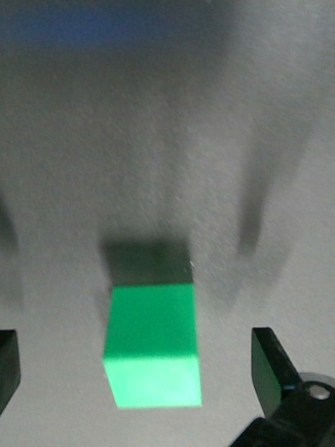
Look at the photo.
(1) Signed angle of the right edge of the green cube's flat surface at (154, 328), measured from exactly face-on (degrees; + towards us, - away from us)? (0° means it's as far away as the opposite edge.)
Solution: 5
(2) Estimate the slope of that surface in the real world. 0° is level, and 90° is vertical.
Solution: 89 deg
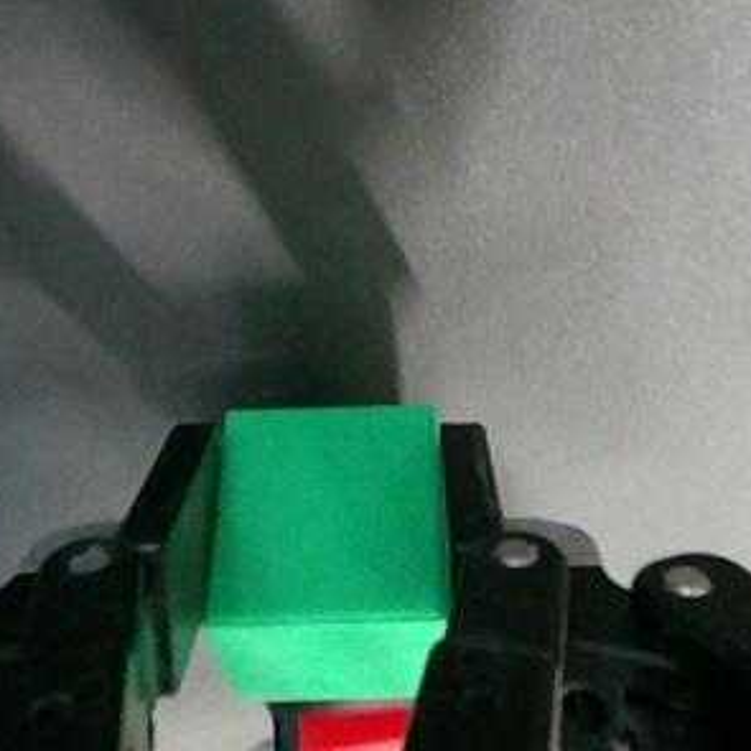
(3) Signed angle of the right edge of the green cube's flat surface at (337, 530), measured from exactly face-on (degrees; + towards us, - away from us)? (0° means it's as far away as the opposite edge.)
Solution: 6
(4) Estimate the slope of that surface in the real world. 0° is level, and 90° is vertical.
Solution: 89 deg
